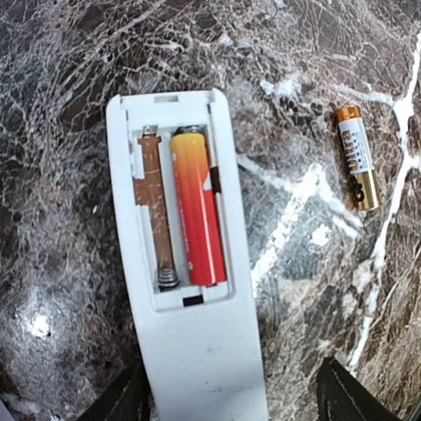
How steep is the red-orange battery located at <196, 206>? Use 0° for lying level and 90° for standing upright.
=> 1°
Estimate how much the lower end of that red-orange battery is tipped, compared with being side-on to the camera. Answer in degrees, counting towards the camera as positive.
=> 1
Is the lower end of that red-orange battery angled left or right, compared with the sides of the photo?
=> right
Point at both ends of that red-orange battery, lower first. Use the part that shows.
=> <210, 285> and <184, 127>
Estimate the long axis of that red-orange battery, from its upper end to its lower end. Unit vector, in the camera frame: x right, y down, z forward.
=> (0.17, 0.99, 0.00)
